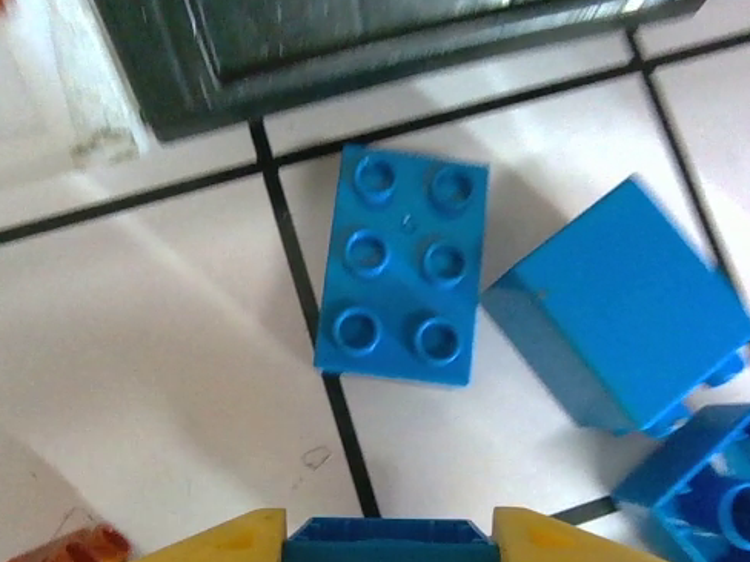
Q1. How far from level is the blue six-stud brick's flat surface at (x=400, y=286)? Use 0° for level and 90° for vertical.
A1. 1 deg.

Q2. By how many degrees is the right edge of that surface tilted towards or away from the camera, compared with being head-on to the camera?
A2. 6 deg away from the camera.

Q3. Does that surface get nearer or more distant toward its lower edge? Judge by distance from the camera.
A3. Nearer.

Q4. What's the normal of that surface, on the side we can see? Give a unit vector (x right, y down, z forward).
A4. [0.06, -0.23, -0.97]

